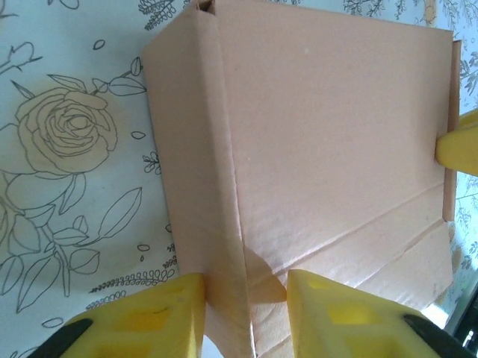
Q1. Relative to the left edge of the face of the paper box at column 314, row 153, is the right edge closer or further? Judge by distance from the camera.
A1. Further

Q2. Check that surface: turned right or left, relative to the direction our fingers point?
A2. Right

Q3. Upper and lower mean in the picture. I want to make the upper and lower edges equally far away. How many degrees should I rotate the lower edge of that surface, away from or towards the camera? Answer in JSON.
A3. {"turn": "towards", "degrees": 3}

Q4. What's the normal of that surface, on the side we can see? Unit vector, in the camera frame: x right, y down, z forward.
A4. x=0.58, y=0.10, z=-0.81

